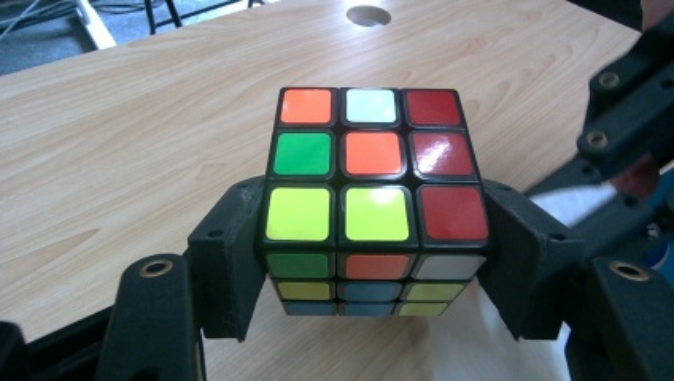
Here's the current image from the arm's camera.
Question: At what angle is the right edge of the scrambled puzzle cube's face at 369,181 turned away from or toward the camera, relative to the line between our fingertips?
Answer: Away by 1 degree.

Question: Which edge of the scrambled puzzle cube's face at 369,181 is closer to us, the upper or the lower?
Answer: Lower.

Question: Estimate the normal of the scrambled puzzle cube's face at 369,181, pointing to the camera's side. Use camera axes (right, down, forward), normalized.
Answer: x=0.01, y=-0.55, z=-0.83

